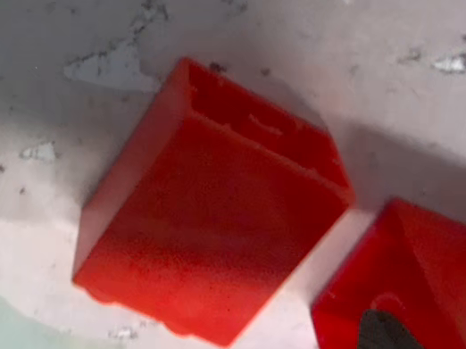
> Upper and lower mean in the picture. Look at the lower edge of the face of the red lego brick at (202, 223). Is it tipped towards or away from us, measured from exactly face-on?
Away.
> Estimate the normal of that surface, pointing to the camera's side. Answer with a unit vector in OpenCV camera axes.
x=0.08, y=0.64, z=-0.76
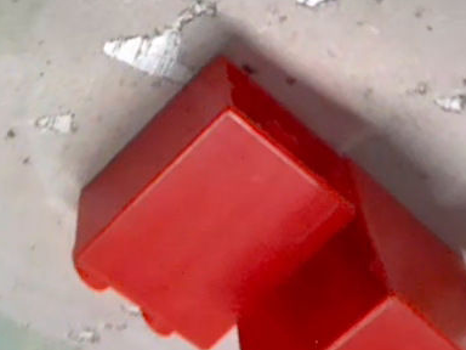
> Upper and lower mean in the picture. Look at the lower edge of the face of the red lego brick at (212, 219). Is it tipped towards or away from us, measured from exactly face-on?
Away.
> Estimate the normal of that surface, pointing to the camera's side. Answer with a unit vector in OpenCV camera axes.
x=0.10, y=0.63, z=-0.77
